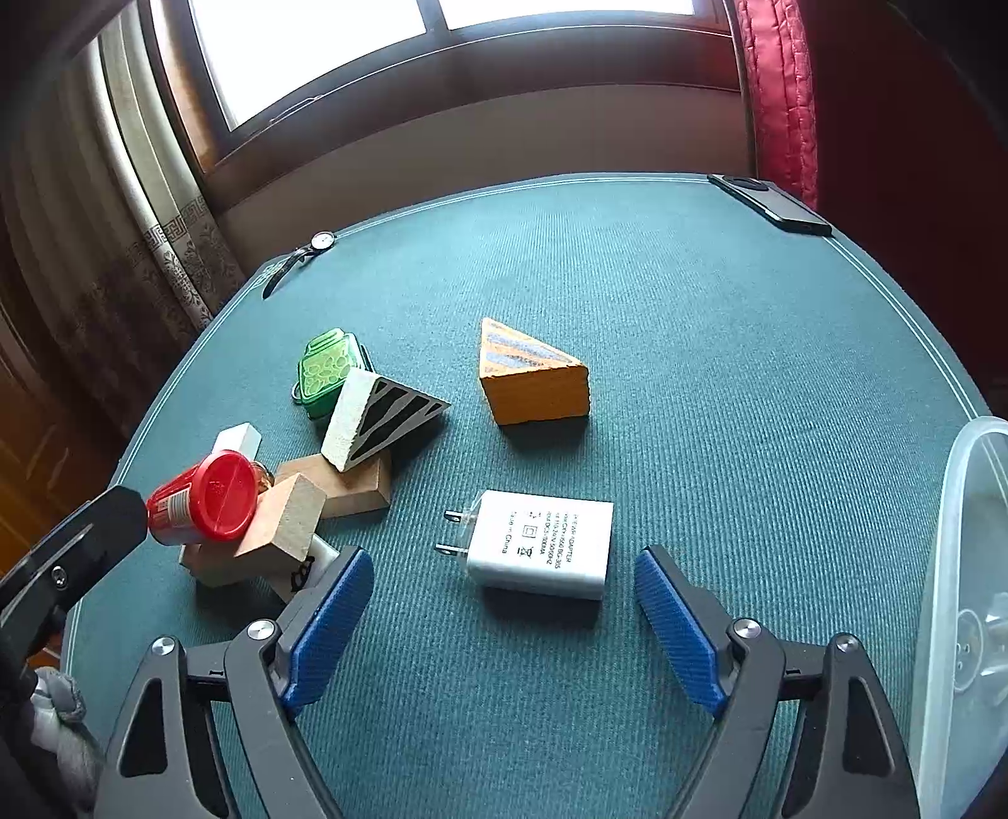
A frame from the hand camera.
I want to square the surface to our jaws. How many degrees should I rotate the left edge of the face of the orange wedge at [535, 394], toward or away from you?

Turn it 1° toward me

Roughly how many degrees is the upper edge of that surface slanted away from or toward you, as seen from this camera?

46° toward me

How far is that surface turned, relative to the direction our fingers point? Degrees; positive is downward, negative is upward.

38

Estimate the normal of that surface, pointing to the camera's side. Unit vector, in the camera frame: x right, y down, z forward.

(-0.03, 0.74, -0.67)

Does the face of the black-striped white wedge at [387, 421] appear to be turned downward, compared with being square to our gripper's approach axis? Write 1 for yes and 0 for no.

1

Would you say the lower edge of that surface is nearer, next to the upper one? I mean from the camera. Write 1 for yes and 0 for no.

0

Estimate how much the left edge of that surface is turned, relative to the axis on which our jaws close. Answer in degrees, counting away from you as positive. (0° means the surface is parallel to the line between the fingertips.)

-43

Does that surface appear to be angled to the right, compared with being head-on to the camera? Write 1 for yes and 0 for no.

1

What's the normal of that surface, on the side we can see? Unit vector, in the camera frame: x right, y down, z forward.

(0.68, 0.24, -0.69)

